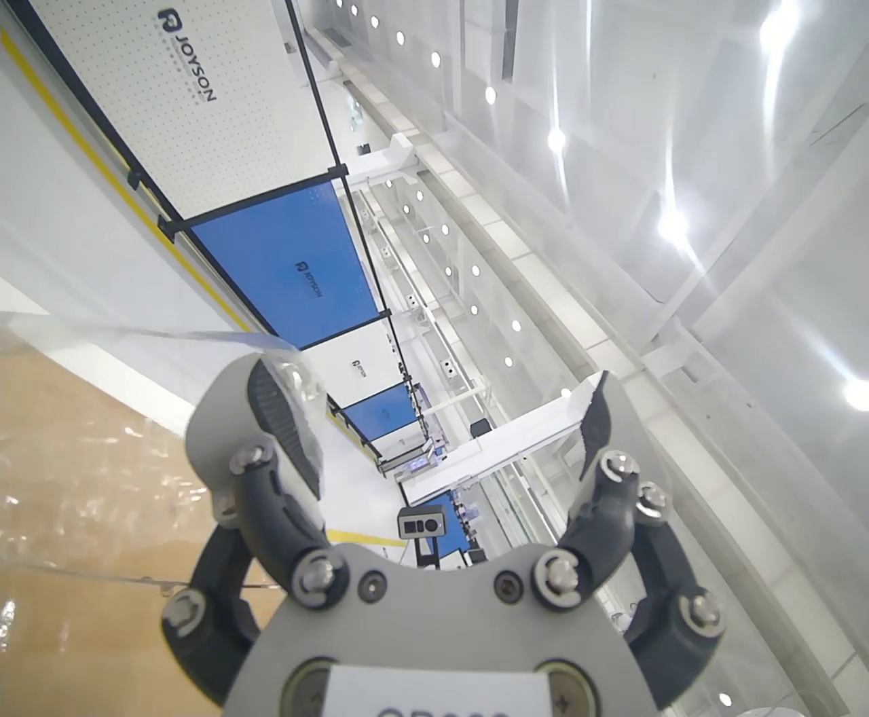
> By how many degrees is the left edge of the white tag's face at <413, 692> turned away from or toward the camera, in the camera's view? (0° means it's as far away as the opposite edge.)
5 degrees away from the camera
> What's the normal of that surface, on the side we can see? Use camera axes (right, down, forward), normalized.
x=-0.03, y=-0.74, z=-0.68
